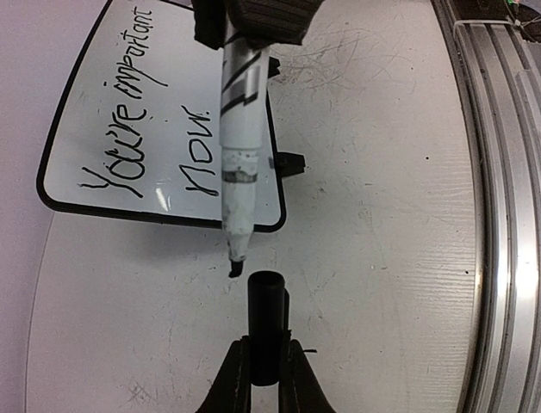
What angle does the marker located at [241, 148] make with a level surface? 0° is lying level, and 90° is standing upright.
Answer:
38 degrees
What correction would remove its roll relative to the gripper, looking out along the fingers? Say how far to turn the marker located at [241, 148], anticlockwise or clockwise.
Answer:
turn it anticlockwise by 4 degrees
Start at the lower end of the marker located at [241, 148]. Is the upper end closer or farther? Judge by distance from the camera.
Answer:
closer
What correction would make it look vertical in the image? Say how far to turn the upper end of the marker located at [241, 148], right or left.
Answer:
turn it left by 2 degrees
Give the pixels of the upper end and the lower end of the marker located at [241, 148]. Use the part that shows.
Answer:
[247, 19] and [238, 277]
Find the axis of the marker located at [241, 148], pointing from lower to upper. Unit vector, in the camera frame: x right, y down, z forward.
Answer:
(0.06, -0.91, -0.41)
